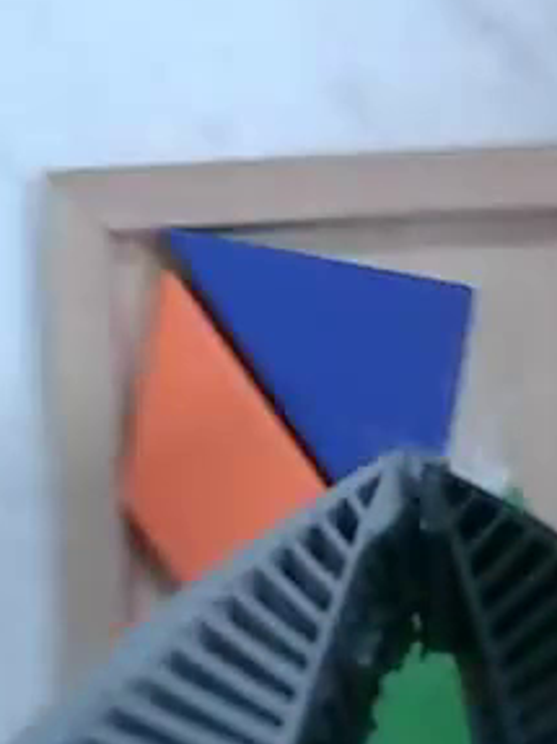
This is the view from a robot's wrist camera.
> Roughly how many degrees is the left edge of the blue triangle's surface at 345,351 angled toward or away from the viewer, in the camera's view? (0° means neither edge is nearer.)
4° away from the viewer
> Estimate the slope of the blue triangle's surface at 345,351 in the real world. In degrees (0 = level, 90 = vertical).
1°
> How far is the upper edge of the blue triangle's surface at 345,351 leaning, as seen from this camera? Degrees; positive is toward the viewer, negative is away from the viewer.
-5
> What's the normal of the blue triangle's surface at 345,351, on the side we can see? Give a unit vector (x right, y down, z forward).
[-0.12, -0.06, -0.99]
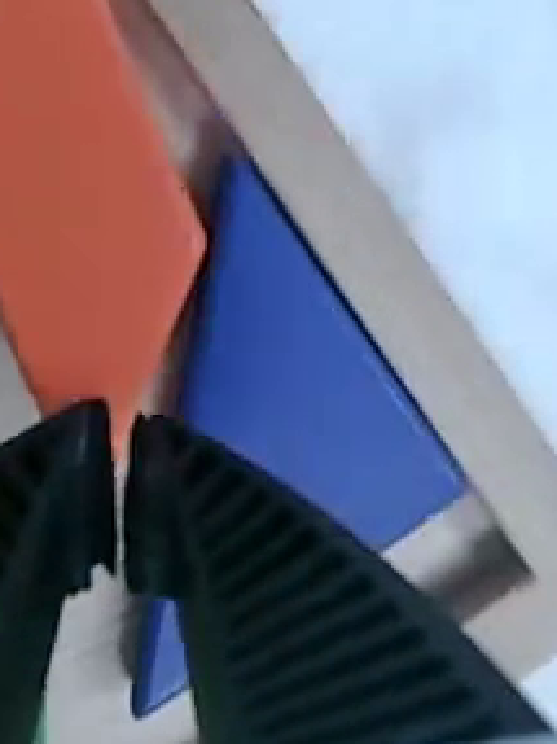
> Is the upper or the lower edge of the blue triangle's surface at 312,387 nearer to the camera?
the upper edge
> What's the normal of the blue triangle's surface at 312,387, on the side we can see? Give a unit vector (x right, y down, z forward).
[0.05, 0.21, -0.98]
